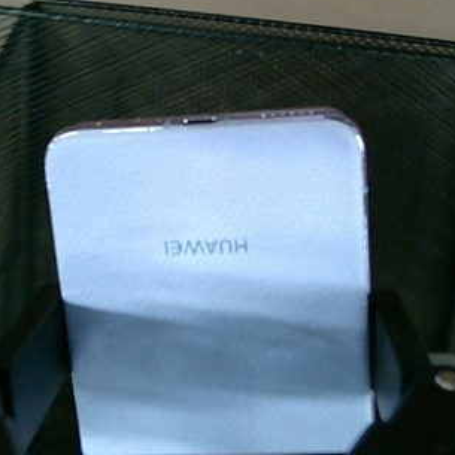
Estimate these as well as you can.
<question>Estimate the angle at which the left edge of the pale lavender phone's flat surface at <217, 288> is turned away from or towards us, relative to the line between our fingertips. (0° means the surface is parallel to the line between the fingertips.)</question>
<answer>3° away</answer>
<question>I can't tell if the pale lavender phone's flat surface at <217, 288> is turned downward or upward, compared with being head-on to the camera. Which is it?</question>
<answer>down</answer>
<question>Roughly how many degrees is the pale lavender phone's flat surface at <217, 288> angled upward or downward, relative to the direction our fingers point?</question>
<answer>1° down</answer>
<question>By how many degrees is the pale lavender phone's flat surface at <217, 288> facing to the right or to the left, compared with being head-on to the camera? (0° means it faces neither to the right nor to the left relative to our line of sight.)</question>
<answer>7° left</answer>
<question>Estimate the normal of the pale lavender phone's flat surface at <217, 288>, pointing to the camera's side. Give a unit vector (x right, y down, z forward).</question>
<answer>x=-0.10, y=0.34, z=-0.94</answer>
